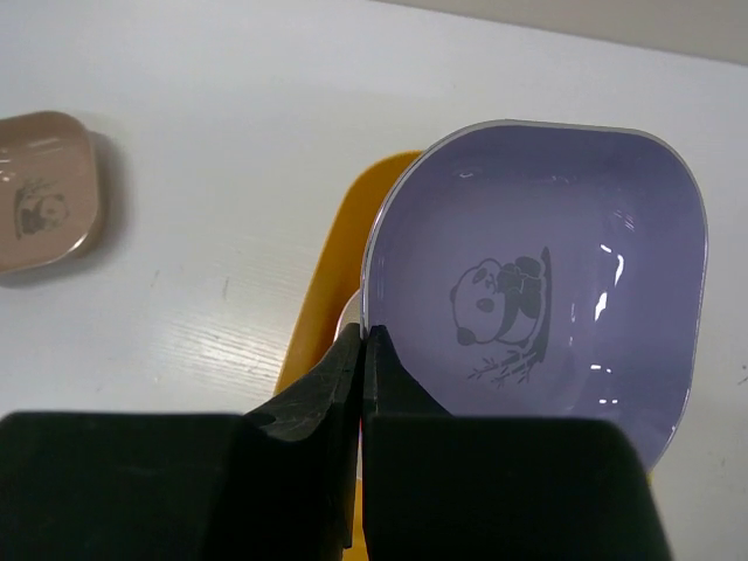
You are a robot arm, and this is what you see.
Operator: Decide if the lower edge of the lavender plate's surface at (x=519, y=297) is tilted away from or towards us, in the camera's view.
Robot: Away from us.
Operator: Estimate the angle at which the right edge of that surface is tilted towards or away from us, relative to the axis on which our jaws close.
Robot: Away from us by 4 degrees.
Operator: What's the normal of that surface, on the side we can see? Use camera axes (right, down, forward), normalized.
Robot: x=0.05, y=0.11, z=-0.99
